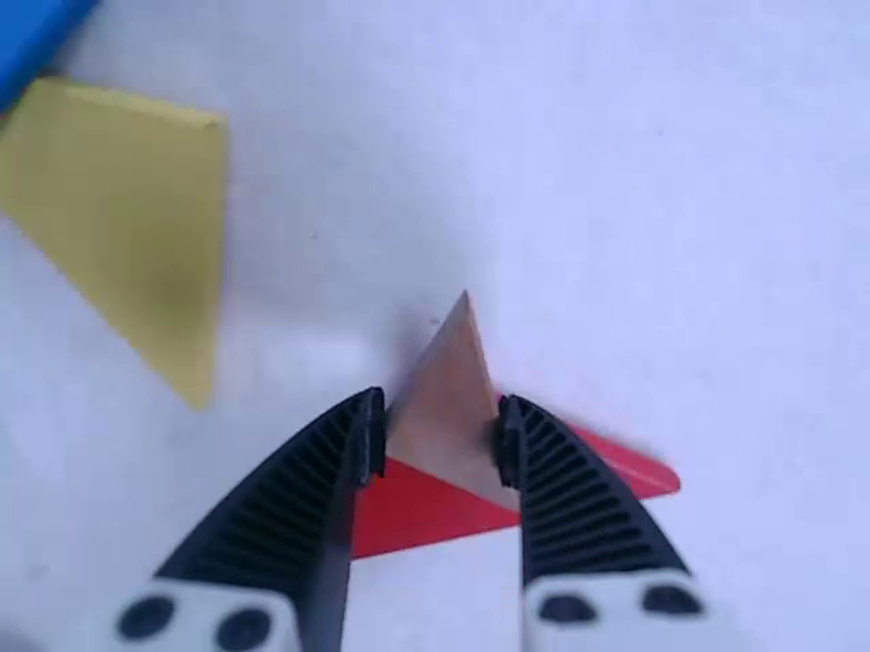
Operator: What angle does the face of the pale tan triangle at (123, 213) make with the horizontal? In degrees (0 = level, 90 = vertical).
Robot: 2 degrees.
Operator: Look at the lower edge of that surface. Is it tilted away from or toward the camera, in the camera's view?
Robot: Away from the camera.
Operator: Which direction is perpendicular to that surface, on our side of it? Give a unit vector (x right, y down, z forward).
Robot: [-0.03, 0.44, -0.90]
